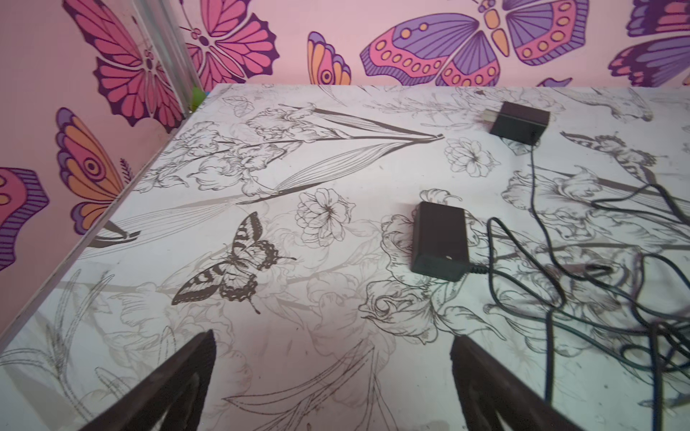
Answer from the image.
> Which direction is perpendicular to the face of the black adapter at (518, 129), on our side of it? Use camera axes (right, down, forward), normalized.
[-0.53, 0.65, -0.54]
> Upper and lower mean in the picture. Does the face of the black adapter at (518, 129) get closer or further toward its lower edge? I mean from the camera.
further
